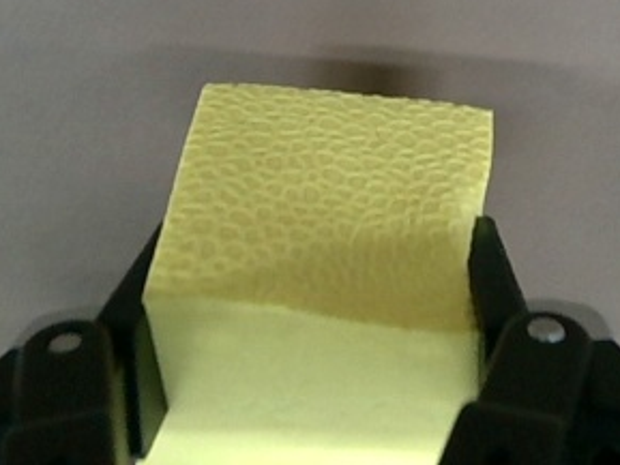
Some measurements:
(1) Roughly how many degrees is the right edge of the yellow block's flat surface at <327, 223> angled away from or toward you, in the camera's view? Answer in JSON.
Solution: {"direction": "away", "degrees": 4}
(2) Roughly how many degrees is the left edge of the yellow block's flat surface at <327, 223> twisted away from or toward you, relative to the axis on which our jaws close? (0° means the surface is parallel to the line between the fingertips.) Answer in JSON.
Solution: {"direction": "toward", "degrees": 5}
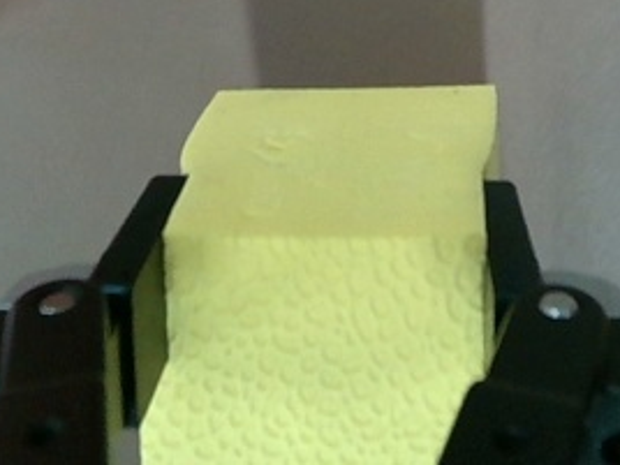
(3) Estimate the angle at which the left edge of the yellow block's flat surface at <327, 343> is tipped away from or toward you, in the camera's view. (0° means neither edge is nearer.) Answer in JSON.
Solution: {"direction": "away", "degrees": 8}
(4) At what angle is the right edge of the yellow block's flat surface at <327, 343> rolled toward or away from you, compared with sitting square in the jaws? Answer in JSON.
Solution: {"direction": "toward", "degrees": 3}
